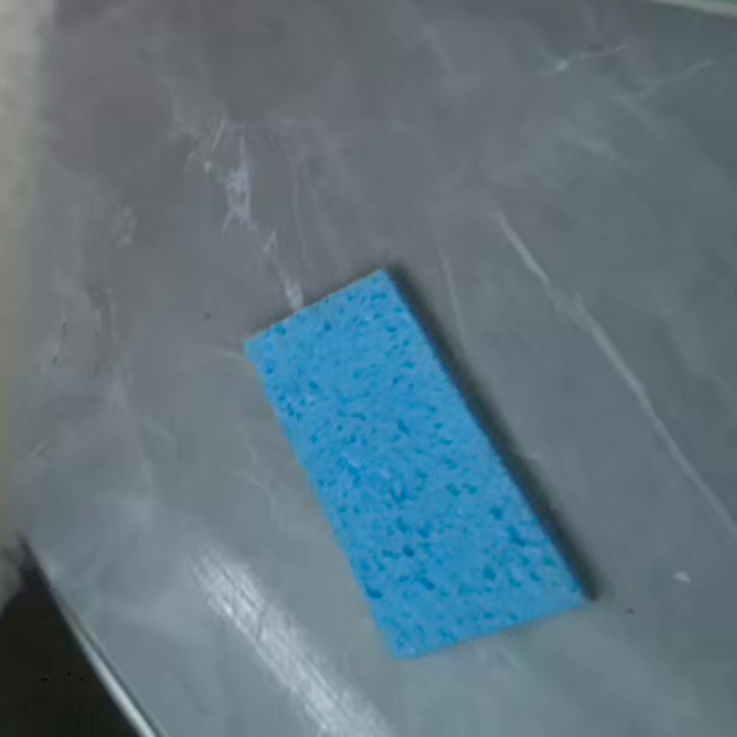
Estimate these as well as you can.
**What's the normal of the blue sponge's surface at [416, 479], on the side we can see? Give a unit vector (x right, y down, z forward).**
x=-0.37, y=-0.05, z=-0.93

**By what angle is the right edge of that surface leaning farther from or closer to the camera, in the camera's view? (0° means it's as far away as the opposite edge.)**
Closer by 20 degrees.

